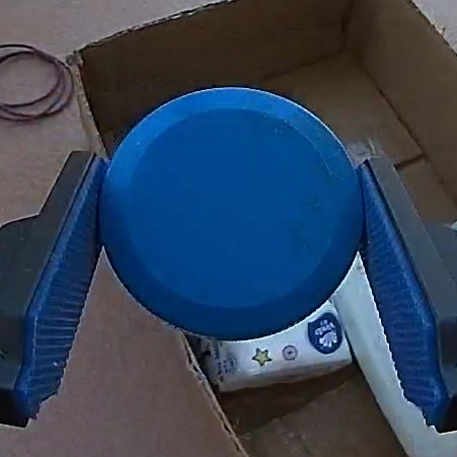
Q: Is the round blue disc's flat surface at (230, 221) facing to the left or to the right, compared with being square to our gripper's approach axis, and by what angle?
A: right by 2°
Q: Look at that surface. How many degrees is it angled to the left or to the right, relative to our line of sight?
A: right by 2°
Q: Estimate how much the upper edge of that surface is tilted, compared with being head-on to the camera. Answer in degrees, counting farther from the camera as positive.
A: 7
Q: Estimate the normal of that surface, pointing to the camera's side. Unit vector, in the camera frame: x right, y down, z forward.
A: [0.03, -0.11, -0.99]
